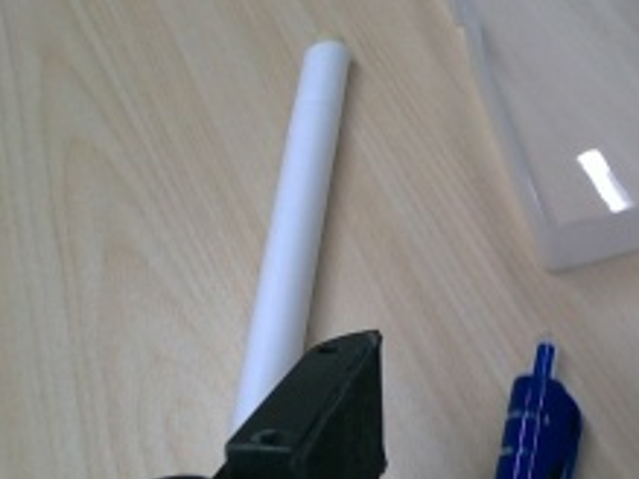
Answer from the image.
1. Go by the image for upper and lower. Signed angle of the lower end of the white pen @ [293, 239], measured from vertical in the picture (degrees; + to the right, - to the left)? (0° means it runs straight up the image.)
-10
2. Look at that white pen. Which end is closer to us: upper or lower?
Lower.
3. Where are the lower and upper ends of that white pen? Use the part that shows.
[259, 431] and [330, 39]
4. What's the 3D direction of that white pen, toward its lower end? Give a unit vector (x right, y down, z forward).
(-0.15, 0.85, -0.51)
